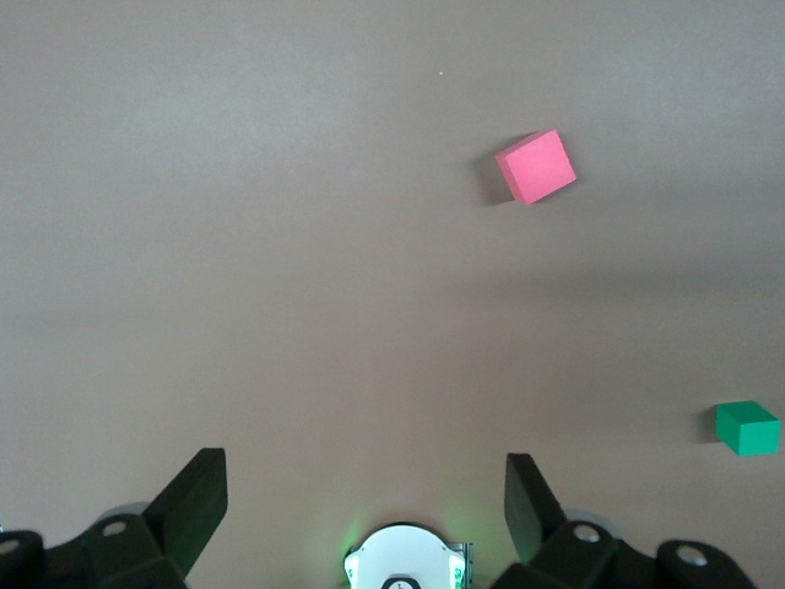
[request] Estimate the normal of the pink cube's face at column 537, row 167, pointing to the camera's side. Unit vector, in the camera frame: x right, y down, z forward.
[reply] [-0.07, 0.28, -0.96]
